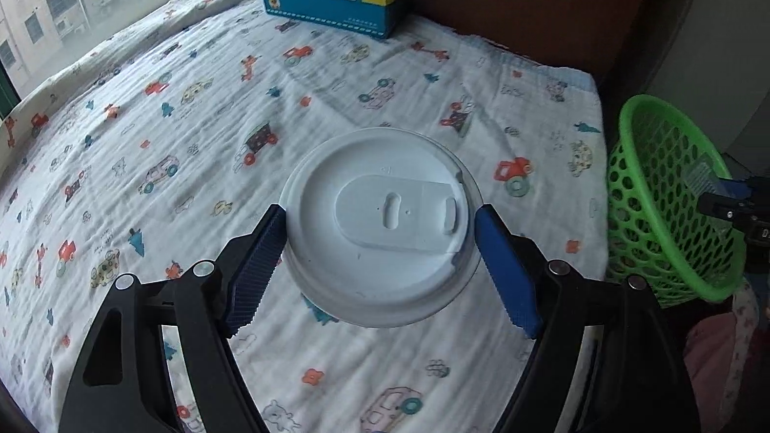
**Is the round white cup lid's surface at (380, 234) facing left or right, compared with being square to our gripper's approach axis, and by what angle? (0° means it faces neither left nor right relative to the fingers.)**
Left by 3°

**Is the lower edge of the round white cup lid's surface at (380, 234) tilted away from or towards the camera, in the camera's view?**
Towards

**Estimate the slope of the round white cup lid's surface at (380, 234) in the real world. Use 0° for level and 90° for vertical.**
11°

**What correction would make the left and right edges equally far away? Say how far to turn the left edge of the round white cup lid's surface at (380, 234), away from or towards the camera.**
Turn it towards the camera by 1°

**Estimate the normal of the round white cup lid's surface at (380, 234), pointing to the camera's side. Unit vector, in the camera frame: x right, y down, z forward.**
[0.00, -0.24, -0.97]

